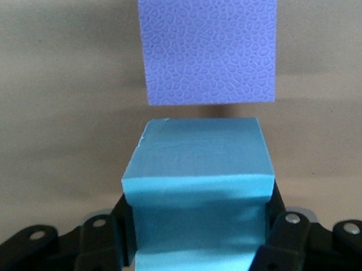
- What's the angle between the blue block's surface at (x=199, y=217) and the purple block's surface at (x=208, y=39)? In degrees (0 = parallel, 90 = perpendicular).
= 5°
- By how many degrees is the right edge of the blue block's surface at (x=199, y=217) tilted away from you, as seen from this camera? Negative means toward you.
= 0
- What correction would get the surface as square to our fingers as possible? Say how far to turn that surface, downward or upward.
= Turn it up by 8°
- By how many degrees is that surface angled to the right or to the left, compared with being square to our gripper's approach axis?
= Right by 4°
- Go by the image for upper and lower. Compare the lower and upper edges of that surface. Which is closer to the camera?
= Upper
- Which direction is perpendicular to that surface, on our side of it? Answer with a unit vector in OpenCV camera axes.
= (-0.06, 0.43, -0.90)
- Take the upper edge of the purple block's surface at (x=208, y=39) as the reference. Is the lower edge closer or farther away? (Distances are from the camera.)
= Farther away
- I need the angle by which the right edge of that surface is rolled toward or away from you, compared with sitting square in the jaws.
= Toward by 1°
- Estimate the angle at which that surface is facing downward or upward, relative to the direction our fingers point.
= Down by 11°
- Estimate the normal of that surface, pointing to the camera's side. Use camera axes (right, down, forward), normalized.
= (-0.14, 0.46, -0.88)
